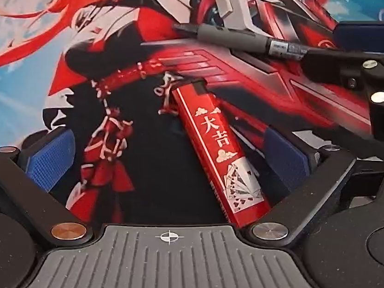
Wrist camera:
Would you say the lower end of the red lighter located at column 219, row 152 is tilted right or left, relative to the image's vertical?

right

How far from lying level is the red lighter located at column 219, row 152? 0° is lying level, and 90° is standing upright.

0 degrees

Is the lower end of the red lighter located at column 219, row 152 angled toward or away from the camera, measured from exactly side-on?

toward

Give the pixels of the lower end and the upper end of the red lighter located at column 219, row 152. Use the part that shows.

column 255, row 221 and column 184, row 82

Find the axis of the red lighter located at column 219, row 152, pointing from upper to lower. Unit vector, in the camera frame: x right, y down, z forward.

(0.39, 0.83, -0.40)

